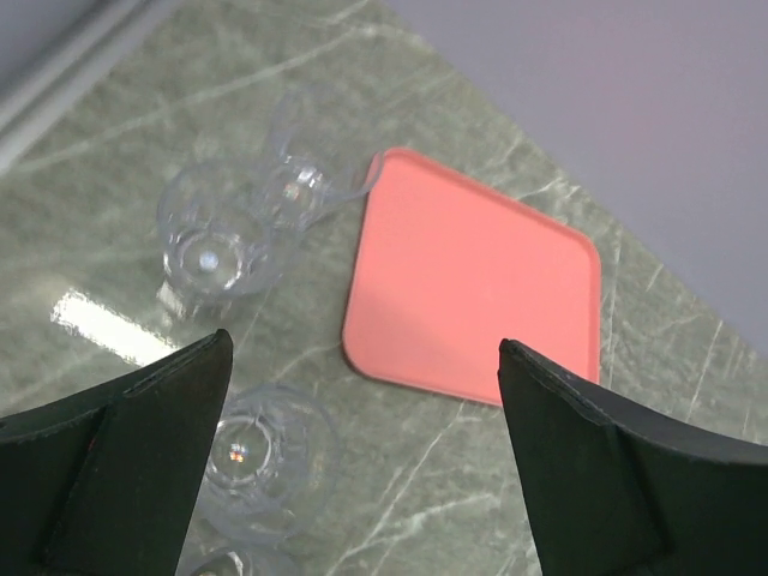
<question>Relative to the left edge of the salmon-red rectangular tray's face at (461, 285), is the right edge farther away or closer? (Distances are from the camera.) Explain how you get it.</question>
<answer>Normal (right, down, forward): x=0.47, y=-0.22, z=-0.85
Result: Farther away</answer>
